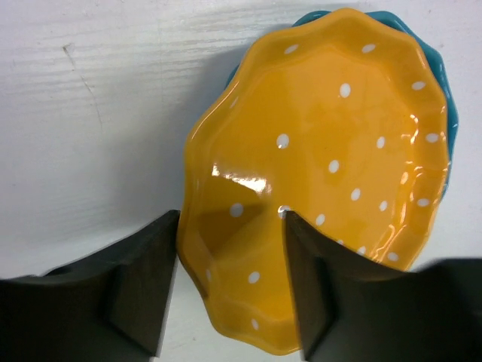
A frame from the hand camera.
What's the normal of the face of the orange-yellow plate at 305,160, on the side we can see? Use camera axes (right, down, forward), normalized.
[0.41, 0.25, -0.88]
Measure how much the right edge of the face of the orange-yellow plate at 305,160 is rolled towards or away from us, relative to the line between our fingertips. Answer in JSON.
{"direction": "away", "degrees": 25}
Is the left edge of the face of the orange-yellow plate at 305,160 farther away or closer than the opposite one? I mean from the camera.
closer
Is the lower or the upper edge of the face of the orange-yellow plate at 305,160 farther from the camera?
the lower edge
